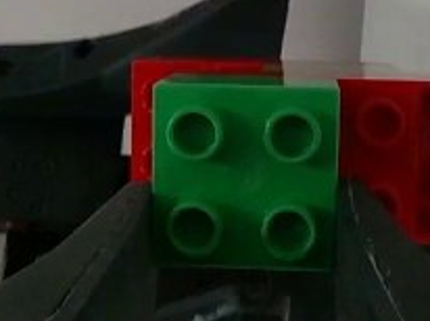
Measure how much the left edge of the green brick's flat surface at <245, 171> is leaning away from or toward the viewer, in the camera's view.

3° away from the viewer

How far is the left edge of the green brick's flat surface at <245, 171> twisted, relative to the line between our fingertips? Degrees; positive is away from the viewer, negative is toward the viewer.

1

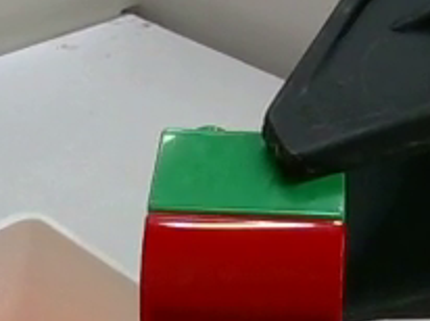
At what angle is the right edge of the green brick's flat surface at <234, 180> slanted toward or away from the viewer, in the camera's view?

5° toward the viewer

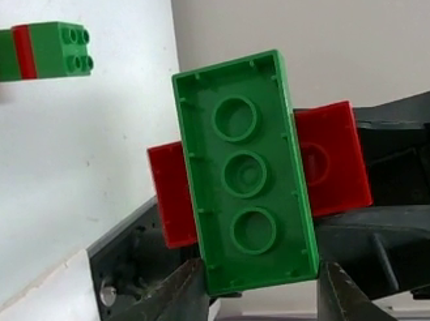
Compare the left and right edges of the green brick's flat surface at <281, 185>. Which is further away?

The left edge

